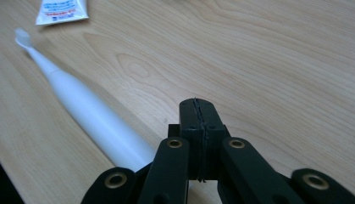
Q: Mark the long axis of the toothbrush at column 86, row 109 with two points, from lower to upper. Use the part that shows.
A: column 142, row 170 and column 13, row 30
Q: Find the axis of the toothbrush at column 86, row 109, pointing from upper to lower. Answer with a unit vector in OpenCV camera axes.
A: [0.73, 0.54, -0.42]
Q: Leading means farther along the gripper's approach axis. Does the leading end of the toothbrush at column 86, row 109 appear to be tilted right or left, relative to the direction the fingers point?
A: Left
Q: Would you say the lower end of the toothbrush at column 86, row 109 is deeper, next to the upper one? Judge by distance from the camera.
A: No
